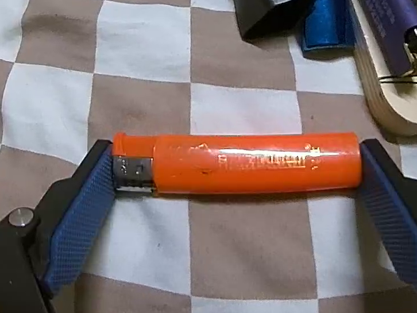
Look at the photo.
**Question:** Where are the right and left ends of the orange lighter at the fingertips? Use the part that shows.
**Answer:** (362, 160) and (111, 163)

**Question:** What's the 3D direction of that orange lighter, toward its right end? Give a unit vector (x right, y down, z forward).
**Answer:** x=1.00, y=0.00, z=-0.07

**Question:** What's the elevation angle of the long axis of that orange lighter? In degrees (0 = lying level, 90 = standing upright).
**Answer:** 2°.

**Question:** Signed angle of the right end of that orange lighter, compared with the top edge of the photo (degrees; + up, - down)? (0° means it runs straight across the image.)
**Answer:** 1

